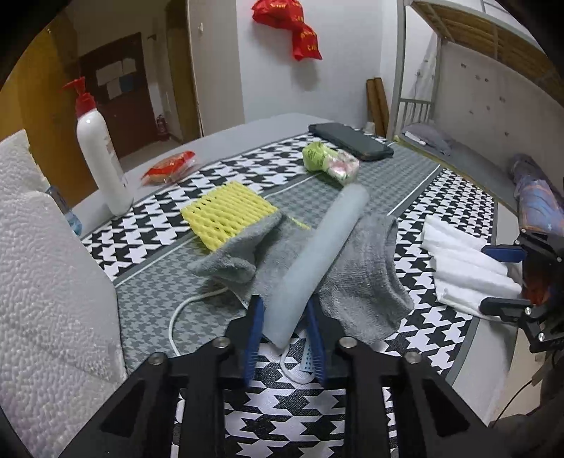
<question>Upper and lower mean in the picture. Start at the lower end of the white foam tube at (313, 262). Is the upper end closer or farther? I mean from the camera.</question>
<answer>Farther.</answer>
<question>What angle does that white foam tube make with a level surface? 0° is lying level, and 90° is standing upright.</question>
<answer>19 degrees.</answer>
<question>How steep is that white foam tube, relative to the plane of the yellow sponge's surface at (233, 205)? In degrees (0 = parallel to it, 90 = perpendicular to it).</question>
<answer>19 degrees.</answer>
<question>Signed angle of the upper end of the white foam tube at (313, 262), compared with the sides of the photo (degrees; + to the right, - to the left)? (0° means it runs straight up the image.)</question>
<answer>32</answer>
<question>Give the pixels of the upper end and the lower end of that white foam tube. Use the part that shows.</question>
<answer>(360, 184) and (263, 338)</answer>
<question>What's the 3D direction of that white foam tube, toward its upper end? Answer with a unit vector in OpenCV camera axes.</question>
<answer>[0.55, -0.78, 0.31]</answer>
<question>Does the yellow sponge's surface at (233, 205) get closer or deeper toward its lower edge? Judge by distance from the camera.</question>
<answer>Closer.</answer>
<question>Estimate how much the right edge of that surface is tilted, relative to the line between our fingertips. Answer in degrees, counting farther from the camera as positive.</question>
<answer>11</answer>
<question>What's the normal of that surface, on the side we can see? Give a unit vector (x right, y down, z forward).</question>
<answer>[0.20, -0.58, -0.79]</answer>
